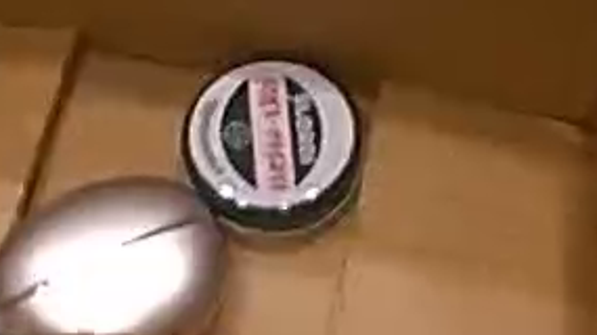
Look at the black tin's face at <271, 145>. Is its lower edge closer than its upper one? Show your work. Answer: Normal (right, down, forward): x=-0.02, y=-0.42, z=-0.91
Result: yes
